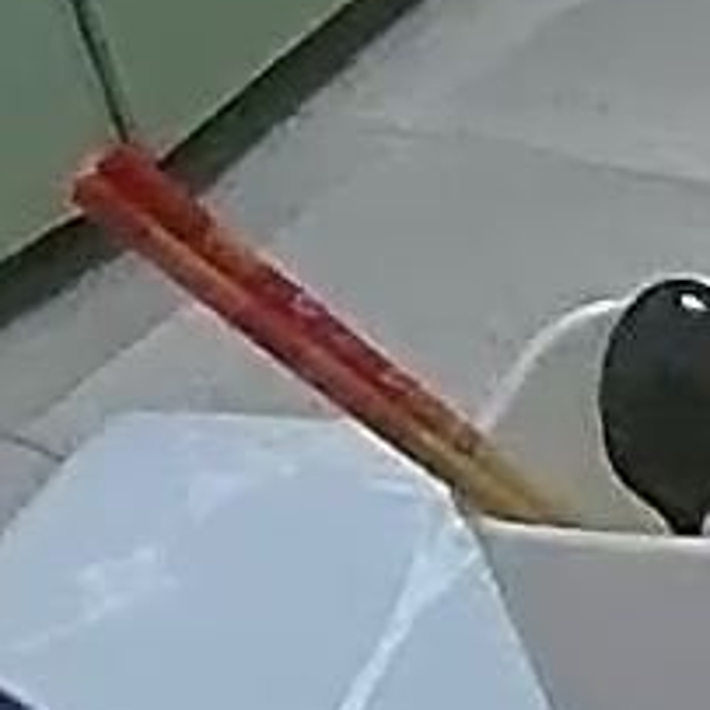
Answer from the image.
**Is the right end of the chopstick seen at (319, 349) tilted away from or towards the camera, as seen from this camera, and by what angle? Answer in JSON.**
{"direction": "away", "degrees": 29}

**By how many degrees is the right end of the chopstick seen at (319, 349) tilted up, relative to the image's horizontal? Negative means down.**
-38

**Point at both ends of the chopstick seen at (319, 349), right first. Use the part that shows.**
(556, 528) and (88, 163)

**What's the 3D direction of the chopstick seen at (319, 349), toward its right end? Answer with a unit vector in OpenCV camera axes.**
x=0.69, y=0.53, z=0.49

